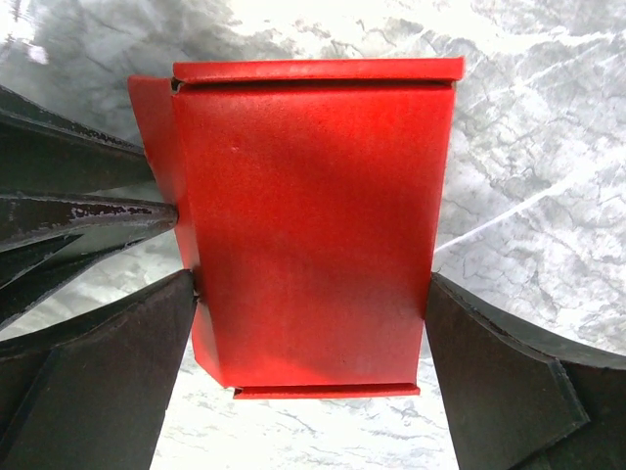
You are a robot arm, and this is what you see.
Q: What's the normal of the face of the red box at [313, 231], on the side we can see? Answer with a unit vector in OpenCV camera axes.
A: [0.01, 0.45, -0.90]
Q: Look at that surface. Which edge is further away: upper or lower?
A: the lower edge
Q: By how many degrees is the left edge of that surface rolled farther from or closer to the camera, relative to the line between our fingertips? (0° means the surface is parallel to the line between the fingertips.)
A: closer to the camera by 2 degrees
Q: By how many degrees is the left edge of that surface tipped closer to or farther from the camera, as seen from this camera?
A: 0 degrees
